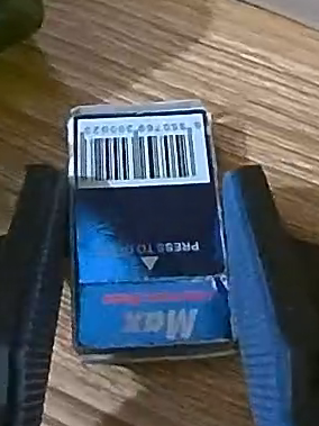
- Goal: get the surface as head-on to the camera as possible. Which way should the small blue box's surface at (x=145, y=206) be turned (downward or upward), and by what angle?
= turn it downward by 24°
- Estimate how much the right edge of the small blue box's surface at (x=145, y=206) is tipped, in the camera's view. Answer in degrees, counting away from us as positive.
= 2
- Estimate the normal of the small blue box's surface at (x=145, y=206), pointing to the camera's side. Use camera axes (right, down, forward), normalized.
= x=0.05, y=-0.39, z=-0.92
